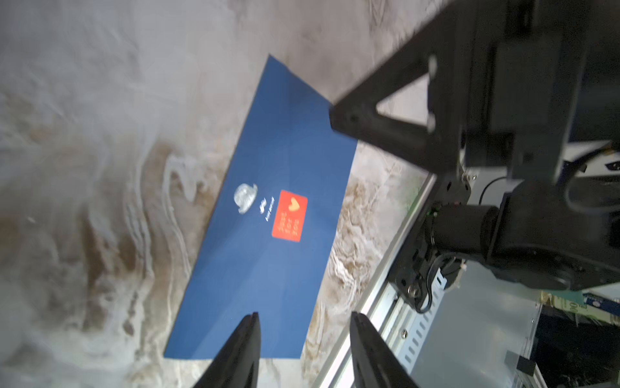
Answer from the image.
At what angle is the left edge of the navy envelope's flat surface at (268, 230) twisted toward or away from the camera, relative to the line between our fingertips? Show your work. Normal (right, down, forward): x=0.54, y=-0.01, z=-0.84
Line between the fingertips: x=1.00, y=0.00, z=0.02
Result: 31 deg toward the camera
